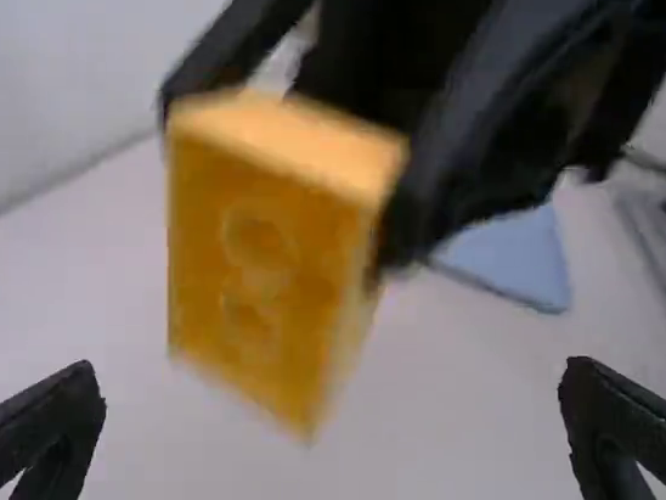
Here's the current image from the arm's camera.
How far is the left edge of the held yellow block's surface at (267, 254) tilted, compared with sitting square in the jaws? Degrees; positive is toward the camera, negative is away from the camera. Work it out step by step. Normal (right, down, forward): (-0.40, 0.33, -0.86)
Line between the fingertips: (1.00, -0.01, 0.00)
Result: -24
